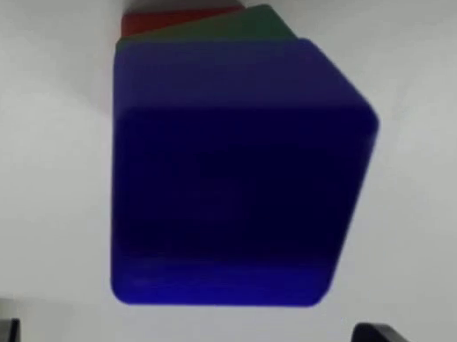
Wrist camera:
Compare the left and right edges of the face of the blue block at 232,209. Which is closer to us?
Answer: left
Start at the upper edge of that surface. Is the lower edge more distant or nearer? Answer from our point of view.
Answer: more distant
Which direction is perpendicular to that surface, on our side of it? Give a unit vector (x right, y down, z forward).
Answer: [0.15, 0.46, -0.88]
